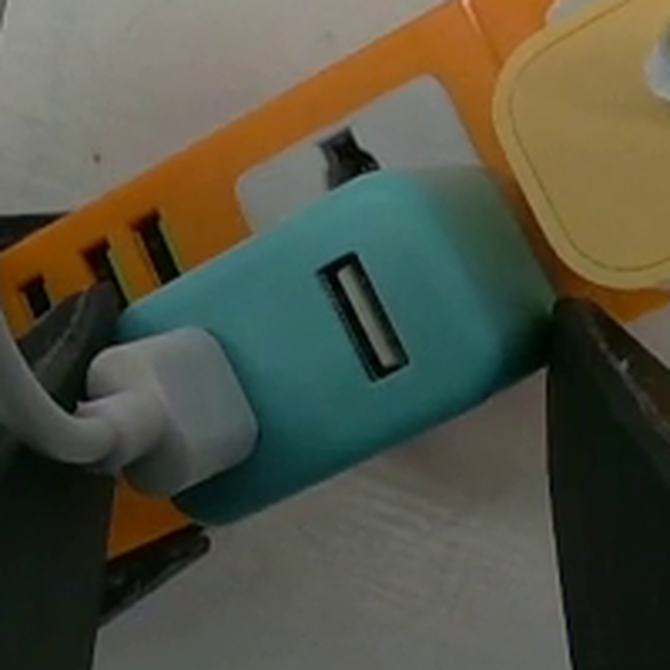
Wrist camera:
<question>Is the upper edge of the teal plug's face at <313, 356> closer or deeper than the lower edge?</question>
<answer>Closer</answer>
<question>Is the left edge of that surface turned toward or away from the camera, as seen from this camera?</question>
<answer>Away</answer>
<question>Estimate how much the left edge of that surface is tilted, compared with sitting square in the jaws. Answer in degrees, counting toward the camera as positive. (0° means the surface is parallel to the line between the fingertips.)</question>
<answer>-10</answer>
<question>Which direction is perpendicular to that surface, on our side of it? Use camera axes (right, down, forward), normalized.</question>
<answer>(-0.18, 0.14, -0.97)</answer>
